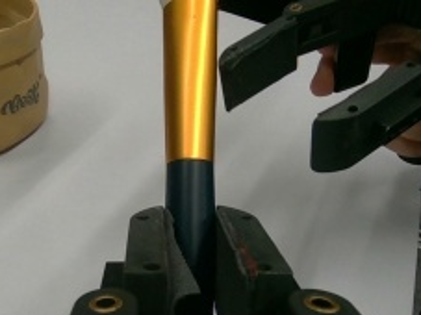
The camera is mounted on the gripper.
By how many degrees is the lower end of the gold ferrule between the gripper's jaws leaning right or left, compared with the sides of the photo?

0°.

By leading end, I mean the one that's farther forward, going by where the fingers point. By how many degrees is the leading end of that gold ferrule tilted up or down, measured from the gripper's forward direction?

Up by 65°.

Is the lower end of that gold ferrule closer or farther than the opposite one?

Closer.

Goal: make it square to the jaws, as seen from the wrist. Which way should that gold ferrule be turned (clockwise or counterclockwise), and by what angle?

Turn it counterclockwise by 1°.

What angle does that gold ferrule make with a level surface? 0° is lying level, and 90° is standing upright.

33°.

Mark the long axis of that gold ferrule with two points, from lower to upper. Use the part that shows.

x=190, y=162 and x=191, y=0

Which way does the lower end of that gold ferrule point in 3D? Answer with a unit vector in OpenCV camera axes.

x=0.01, y=0.96, z=-0.29

